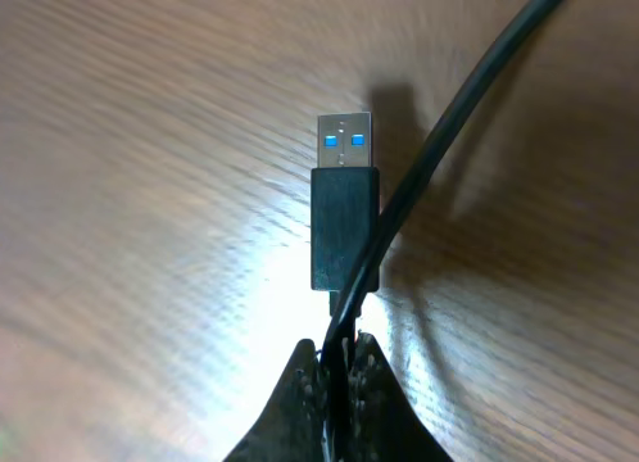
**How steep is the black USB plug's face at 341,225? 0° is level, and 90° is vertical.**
11°

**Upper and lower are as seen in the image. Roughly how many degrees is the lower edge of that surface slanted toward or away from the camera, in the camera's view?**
5° away from the camera

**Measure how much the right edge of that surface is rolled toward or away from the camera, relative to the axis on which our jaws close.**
10° toward the camera

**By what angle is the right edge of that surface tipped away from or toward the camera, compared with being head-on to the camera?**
9° toward the camera

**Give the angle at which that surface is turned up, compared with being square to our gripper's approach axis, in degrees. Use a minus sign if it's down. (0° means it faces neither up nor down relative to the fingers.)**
19

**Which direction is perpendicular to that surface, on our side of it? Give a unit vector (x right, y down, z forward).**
(-0.20, 0.09, -0.97)

